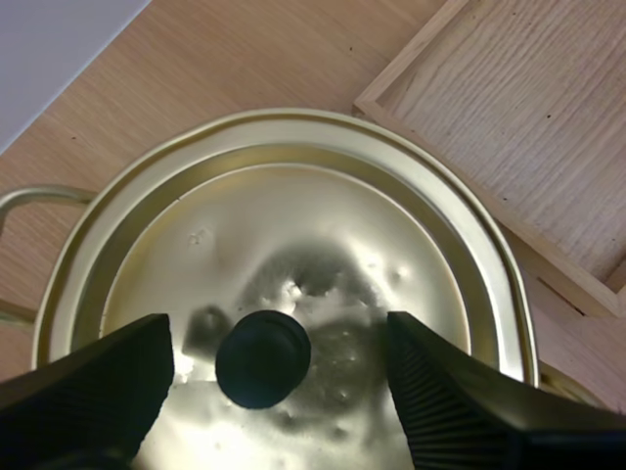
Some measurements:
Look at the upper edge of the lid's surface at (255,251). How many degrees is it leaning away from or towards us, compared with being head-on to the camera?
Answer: away from us by 8 deg
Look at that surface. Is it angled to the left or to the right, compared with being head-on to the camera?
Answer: to the left
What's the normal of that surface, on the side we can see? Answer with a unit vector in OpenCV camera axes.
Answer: x=-0.09, y=-0.18, z=-0.98
